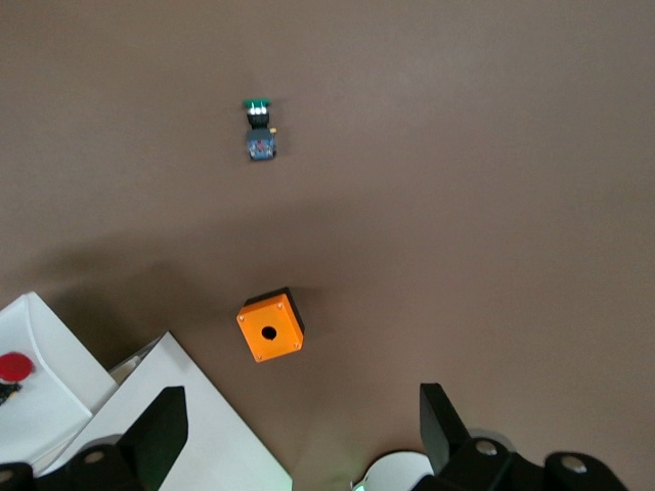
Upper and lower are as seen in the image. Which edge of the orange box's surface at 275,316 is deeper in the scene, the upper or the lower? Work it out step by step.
Normal (right, down, forward): x=-0.03, y=0.27, z=-0.96
Result: the lower edge
